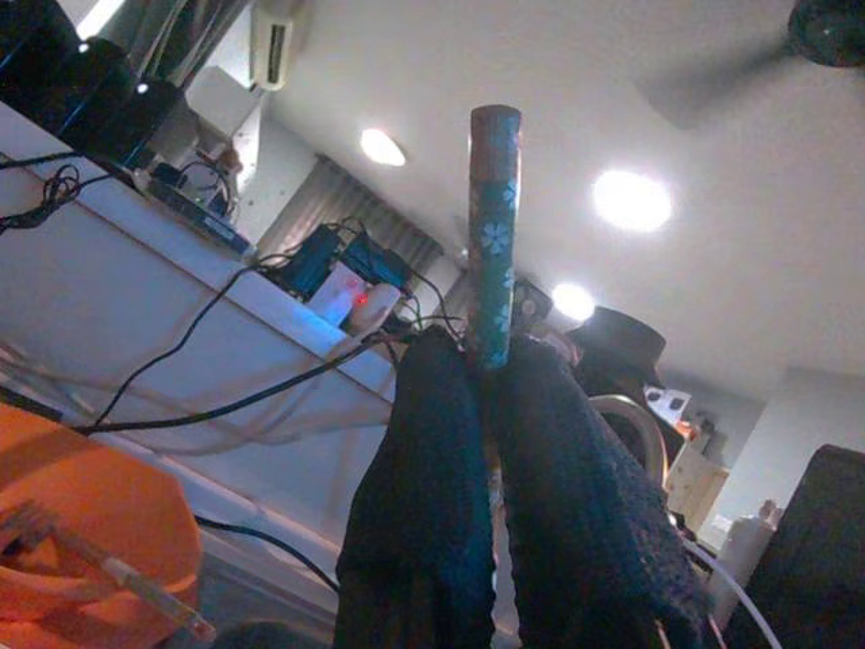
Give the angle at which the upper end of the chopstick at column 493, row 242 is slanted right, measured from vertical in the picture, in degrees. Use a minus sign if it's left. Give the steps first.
Ends: upper column 495, row 105; lower column 491, row 371
Result: 1
